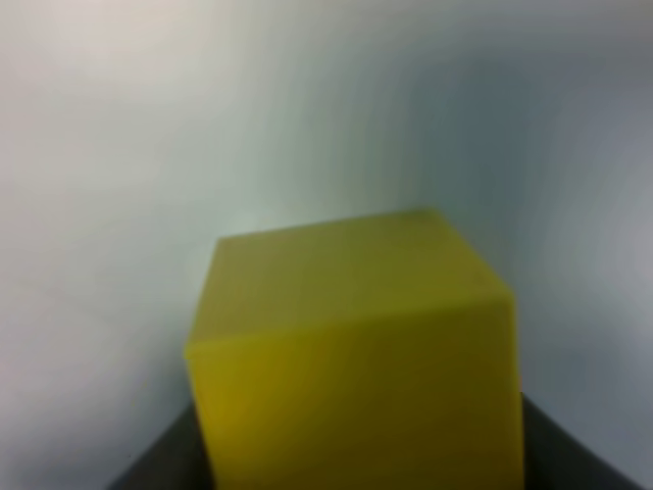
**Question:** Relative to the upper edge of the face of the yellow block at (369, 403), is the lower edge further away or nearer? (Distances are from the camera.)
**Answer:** further away

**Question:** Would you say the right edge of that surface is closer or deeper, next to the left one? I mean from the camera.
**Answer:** deeper

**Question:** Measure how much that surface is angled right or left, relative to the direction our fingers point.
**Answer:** right by 3 degrees

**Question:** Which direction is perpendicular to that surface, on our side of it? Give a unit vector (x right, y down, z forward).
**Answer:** [0.08, 0.29, -0.95]

